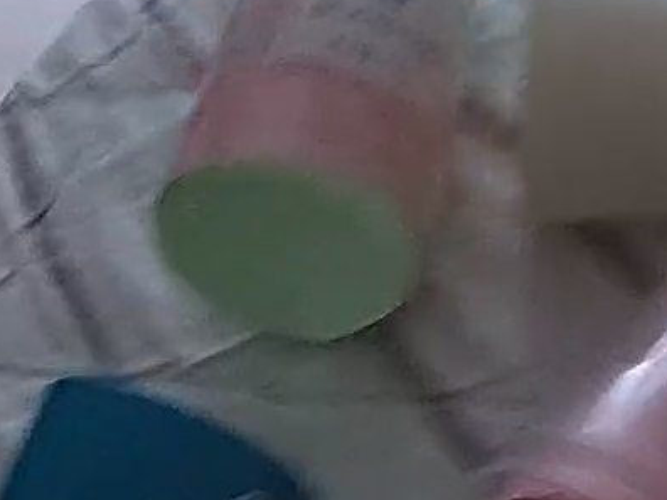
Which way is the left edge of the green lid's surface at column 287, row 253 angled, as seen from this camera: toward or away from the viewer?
Away.
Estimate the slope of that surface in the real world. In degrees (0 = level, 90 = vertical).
84 degrees.
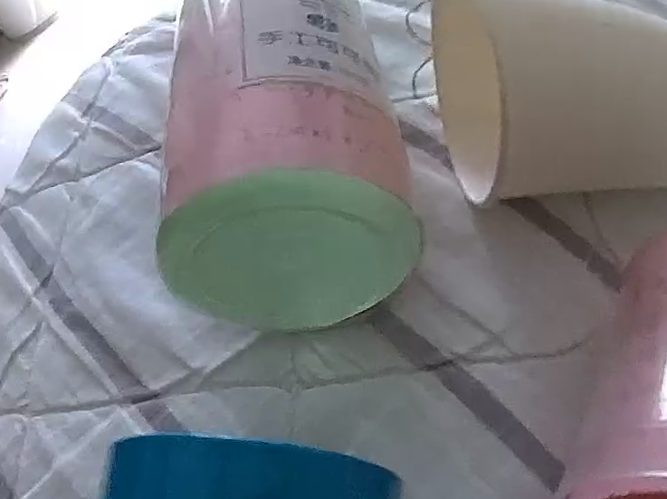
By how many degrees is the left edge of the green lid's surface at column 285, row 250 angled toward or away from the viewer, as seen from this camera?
3 degrees toward.
